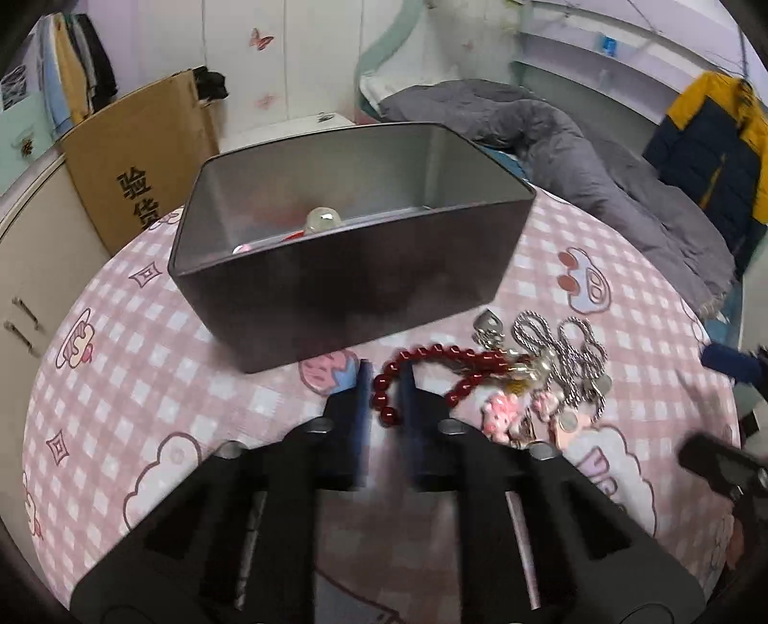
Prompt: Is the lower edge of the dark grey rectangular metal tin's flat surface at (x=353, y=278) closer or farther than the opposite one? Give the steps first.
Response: Normal (right, down, forward): x=0.35, y=0.76, z=-0.54
Result: farther

